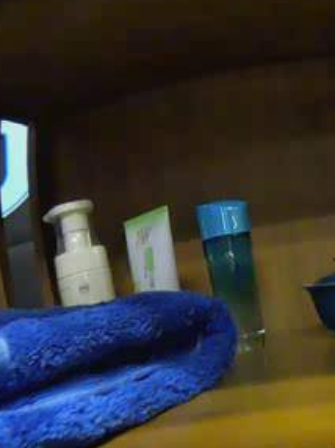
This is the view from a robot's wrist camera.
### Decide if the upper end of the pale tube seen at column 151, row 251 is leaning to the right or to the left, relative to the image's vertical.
To the left.

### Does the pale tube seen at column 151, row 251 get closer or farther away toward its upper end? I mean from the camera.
Farther away.

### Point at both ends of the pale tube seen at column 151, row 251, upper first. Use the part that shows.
column 145, row 209 and column 158, row 293

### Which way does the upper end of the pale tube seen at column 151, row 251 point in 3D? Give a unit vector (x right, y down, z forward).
[-0.16, -0.94, 0.32]

